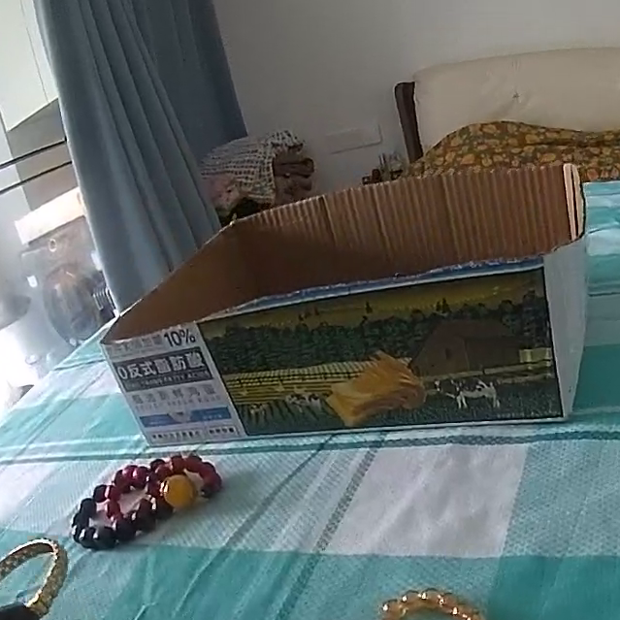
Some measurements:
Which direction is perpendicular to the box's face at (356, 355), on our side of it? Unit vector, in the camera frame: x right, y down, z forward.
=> (-0.36, 0.43, -0.82)
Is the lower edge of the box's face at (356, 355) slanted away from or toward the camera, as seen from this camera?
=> Away.
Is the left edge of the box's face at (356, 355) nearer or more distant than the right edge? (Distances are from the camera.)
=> More distant.
